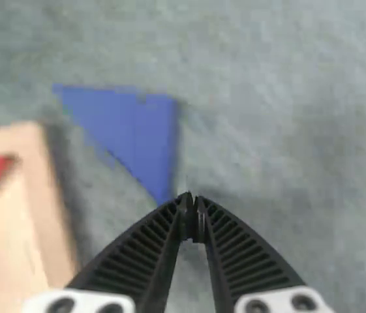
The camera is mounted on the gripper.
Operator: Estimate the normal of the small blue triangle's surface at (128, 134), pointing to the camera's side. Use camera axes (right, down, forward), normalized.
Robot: [0.11, -0.03, -0.99]
